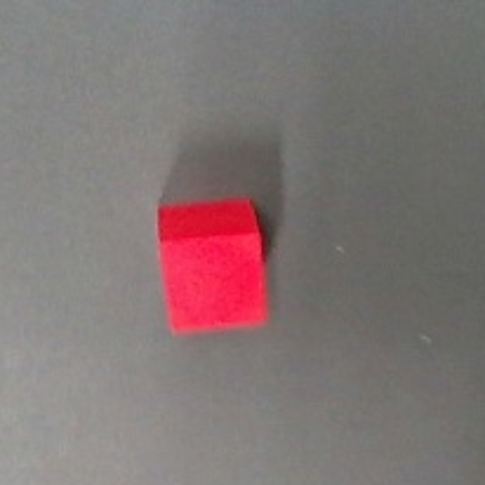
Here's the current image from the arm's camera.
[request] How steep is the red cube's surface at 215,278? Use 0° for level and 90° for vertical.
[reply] 2 degrees
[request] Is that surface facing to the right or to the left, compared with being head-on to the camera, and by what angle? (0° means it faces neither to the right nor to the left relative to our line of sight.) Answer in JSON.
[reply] {"direction": "right", "degrees": 3}
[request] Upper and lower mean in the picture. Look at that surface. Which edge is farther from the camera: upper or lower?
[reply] the lower edge
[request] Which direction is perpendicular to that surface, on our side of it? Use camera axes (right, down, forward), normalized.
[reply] [0.07, 0.35, -0.93]
